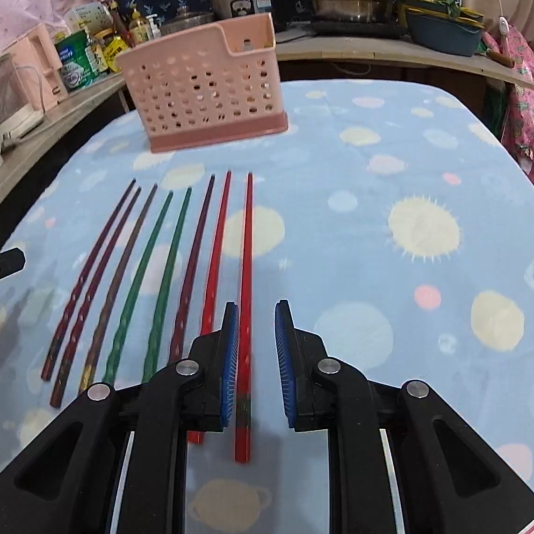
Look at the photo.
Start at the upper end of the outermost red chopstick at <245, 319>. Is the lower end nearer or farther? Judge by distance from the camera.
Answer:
nearer
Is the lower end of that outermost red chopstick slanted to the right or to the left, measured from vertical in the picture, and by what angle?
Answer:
to the left by 2 degrees
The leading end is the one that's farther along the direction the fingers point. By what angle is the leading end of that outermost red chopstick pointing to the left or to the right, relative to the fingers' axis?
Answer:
0 degrees
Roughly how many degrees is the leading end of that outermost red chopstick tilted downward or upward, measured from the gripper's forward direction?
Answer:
upward by 33 degrees
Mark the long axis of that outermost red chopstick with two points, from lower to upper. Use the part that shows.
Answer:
<242, 463> and <249, 173>
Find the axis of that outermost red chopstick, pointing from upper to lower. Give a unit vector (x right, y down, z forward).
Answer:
(0.02, 0.80, -0.60)
